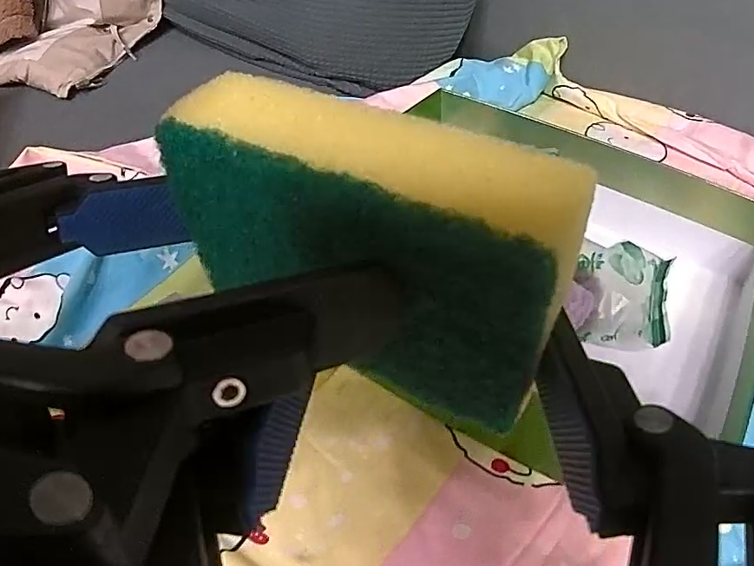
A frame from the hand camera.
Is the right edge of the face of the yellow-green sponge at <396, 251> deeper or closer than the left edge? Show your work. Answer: Normal (right, down, forward): x=-0.51, y=0.64, z=-0.58
Result: Closer
